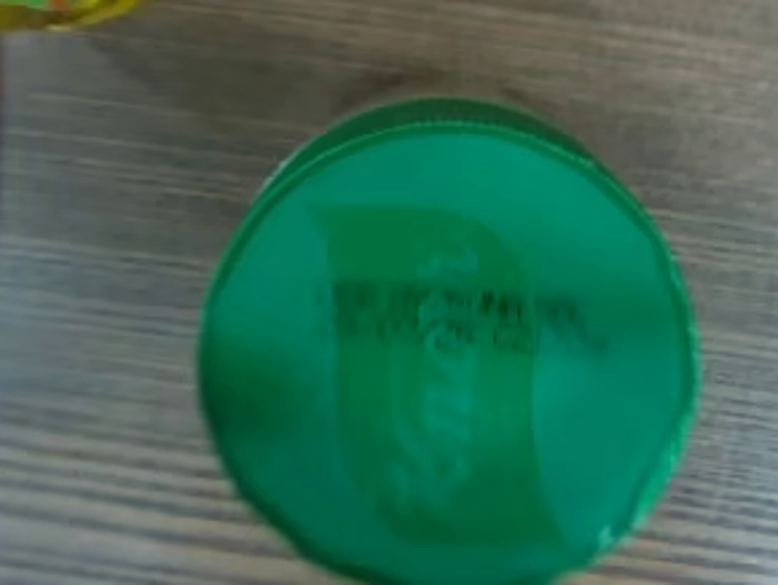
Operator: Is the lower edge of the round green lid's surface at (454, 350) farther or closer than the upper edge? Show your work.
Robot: Normal (right, down, forward): x=-0.03, y=0.29, z=-0.96
Result: Farther
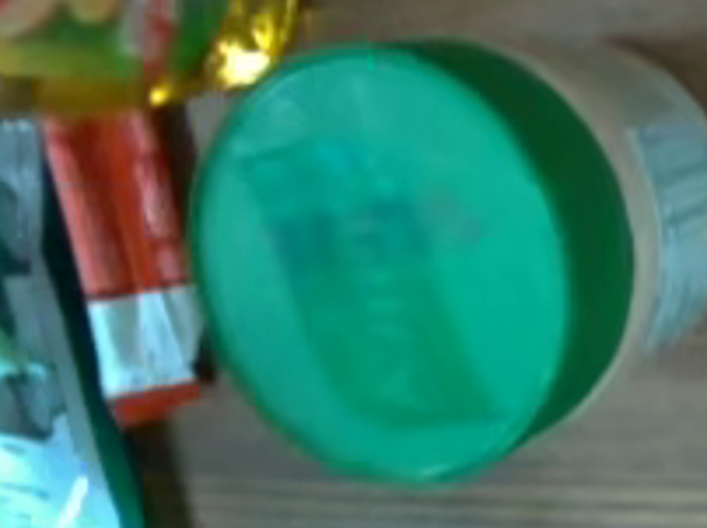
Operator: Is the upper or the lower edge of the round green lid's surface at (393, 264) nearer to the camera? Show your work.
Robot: Normal (right, down, forward): x=-0.56, y=0.16, z=-0.82
Result: Upper
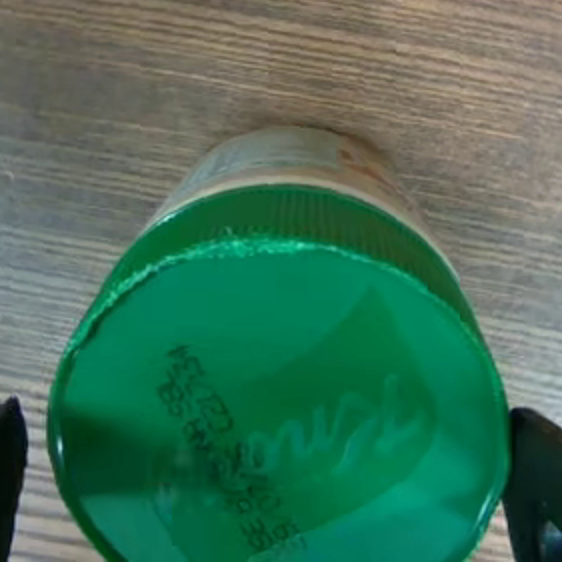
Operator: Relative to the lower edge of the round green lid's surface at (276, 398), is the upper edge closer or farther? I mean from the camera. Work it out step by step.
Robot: Normal (right, down, forward): x=0.00, y=0.32, z=-0.95
Result: Closer
